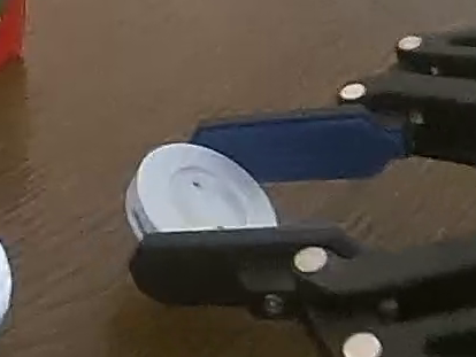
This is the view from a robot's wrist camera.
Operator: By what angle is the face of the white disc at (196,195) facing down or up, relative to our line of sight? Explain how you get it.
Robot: Normal (right, down, forward): [0.42, -0.62, -0.66]
Result: up by 41°
